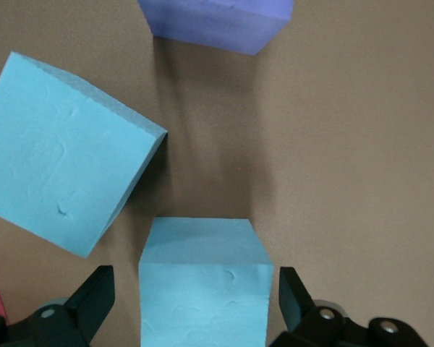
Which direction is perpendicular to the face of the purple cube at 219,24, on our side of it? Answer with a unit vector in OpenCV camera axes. (-0.17, 0.97, 0.16)
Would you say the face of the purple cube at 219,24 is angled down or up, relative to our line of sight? Down
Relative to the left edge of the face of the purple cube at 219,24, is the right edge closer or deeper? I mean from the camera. Closer
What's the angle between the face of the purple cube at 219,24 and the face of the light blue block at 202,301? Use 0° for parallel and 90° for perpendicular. 90 degrees
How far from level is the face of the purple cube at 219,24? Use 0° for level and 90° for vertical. 89 degrees
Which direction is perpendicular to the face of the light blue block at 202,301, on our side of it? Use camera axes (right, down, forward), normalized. (0.08, 0.19, -0.98)
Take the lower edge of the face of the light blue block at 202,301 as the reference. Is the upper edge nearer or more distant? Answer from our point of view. Nearer
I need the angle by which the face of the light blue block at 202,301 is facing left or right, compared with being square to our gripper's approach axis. Right by 4 degrees
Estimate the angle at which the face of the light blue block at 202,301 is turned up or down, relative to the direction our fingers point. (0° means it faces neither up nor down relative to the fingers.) Down by 6 degrees
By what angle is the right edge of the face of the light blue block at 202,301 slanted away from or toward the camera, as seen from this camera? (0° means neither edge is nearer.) Away from the camera by 3 degrees
